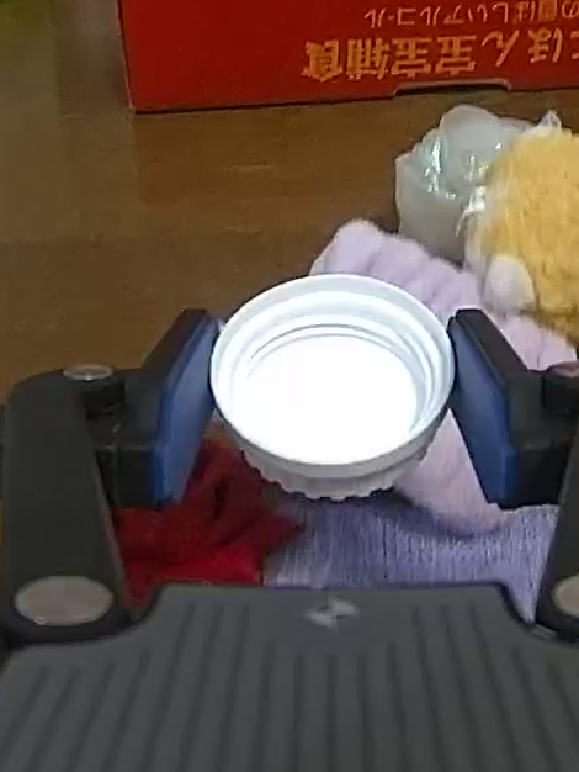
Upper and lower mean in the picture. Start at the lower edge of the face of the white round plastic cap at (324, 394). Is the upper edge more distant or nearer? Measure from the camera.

More distant.

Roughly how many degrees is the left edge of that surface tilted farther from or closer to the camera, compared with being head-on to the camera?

0 deg.

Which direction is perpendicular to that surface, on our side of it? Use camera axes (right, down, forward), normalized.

[-0.03, -0.50, -0.87]

